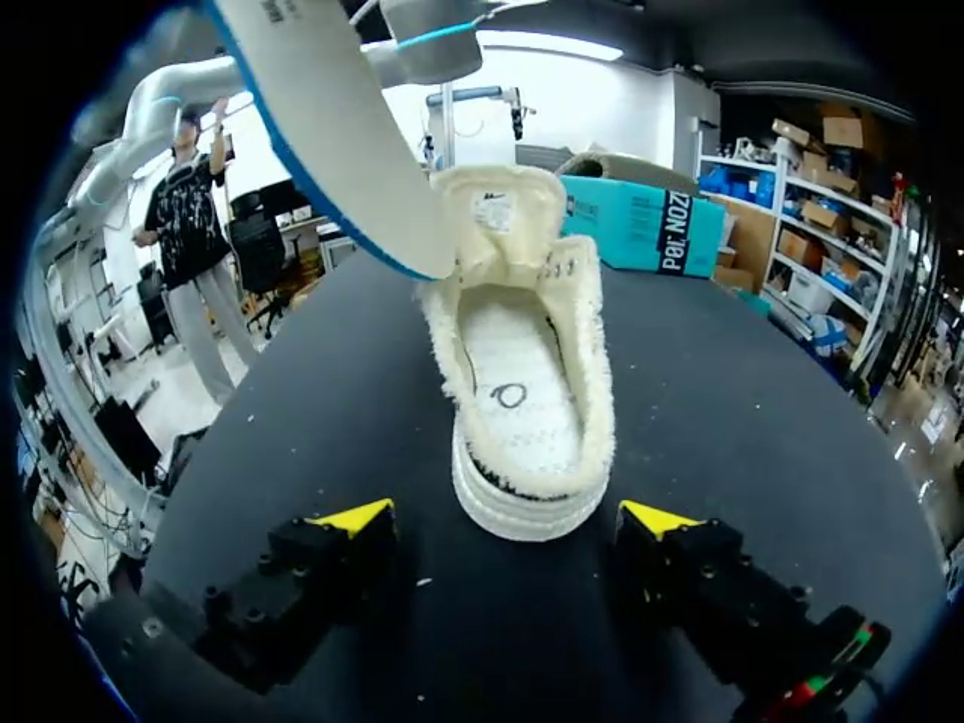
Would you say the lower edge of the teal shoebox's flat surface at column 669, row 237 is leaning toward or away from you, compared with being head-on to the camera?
Away

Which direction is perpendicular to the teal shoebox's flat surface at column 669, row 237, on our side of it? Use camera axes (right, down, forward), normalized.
(0.06, 0.57, -0.82)

